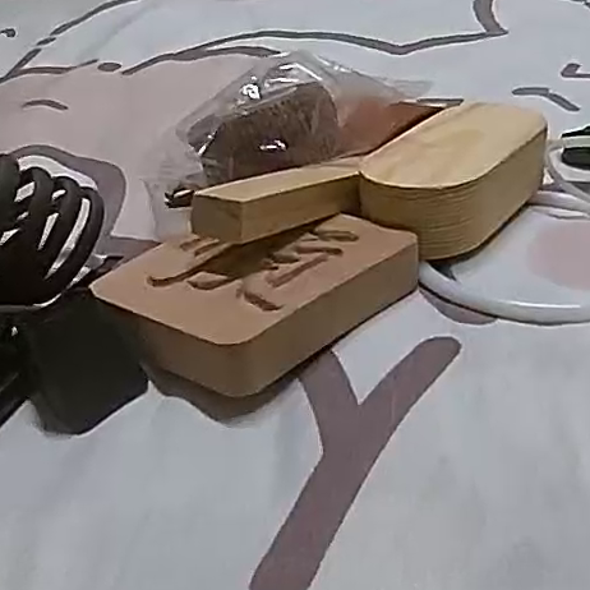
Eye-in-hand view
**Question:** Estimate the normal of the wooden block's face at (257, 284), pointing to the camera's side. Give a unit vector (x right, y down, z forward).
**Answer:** x=-0.06, y=-0.87, z=-0.48

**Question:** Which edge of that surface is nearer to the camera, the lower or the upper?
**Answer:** lower

